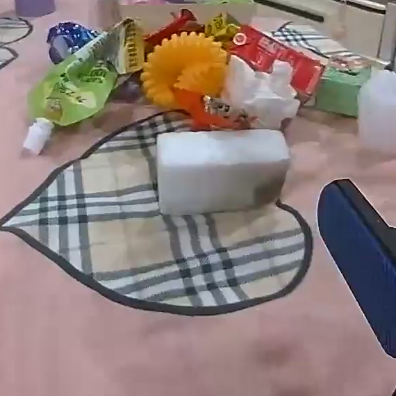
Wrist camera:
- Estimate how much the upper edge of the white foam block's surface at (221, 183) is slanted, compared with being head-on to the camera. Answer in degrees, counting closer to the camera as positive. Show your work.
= Normal (right, down, forward): [0.17, 0.70, -0.69]
Result: 44
